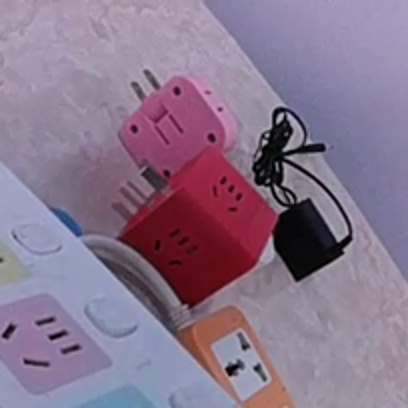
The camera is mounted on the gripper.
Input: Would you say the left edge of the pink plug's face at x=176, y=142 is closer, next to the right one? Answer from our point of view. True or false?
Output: false
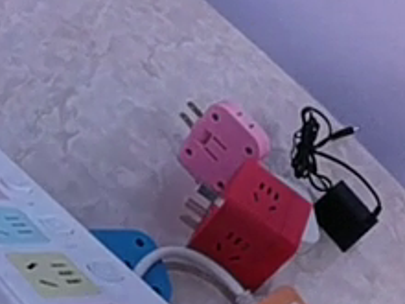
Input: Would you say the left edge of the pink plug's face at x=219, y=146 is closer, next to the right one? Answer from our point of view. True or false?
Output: false
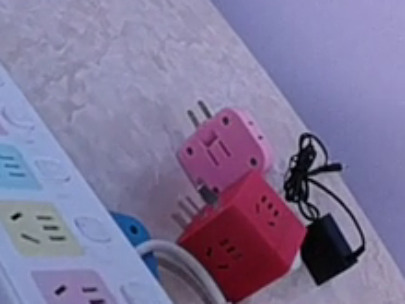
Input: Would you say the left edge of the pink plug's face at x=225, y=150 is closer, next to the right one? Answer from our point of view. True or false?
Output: false
